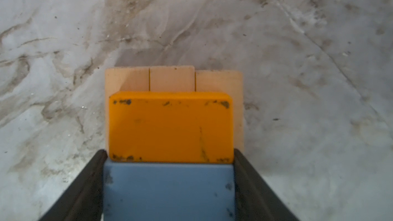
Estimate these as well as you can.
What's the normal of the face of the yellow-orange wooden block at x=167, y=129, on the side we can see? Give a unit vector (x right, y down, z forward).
(0.09, 0.25, -0.96)
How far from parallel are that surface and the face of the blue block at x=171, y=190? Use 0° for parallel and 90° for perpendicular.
2°
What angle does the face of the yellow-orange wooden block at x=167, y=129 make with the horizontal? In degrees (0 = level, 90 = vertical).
1°
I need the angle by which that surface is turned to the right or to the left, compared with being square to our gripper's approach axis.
to the left by 4°
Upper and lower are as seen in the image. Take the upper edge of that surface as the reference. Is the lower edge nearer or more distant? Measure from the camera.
more distant
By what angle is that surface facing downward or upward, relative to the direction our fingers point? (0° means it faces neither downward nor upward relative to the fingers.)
upward by 28°
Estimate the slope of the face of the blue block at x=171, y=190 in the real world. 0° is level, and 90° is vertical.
3°
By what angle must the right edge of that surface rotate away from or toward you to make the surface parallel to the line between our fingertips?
turn it away from me by 2°
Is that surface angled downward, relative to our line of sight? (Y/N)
Y
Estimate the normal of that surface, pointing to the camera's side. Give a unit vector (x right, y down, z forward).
(0.11, 0.23, -0.97)
